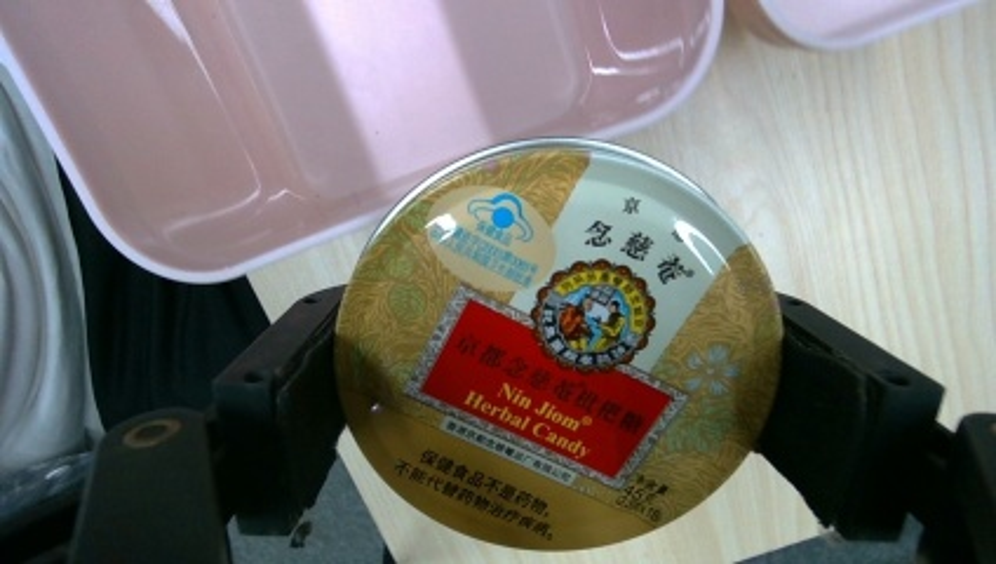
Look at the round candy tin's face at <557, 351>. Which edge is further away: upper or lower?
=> Lower
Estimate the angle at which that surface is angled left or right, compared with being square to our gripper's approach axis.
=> Left by 2 degrees
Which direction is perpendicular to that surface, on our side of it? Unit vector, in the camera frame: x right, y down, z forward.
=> x=-0.03, y=0.27, z=-0.96
